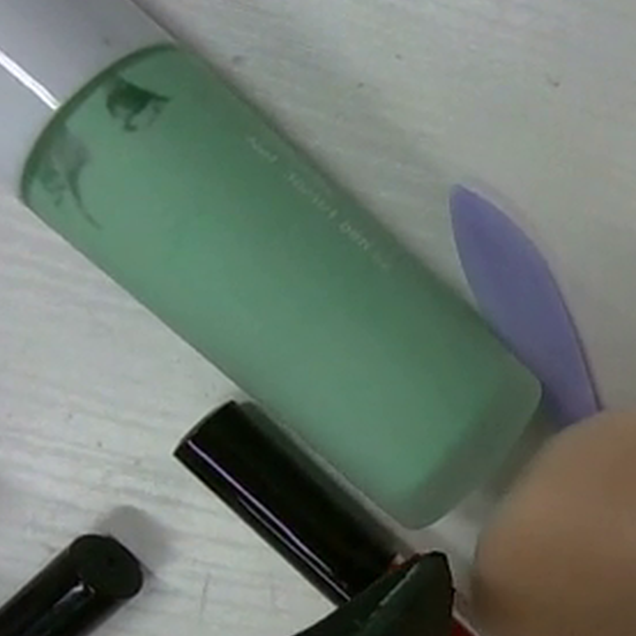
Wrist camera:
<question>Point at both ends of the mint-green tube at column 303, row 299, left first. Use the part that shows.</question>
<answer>column 71, row 98 and column 497, row 467</answer>
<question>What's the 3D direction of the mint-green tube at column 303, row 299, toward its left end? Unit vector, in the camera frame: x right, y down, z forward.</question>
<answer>x=-0.75, y=-0.66, z=0.06</answer>
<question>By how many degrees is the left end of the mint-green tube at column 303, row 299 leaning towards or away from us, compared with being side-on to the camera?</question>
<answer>away by 5 deg</answer>
